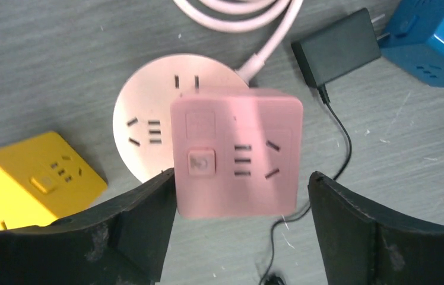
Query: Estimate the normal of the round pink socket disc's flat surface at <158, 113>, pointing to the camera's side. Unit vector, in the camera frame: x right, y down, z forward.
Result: (-0.04, 0.26, -0.97)
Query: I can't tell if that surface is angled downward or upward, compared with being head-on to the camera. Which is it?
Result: Downward
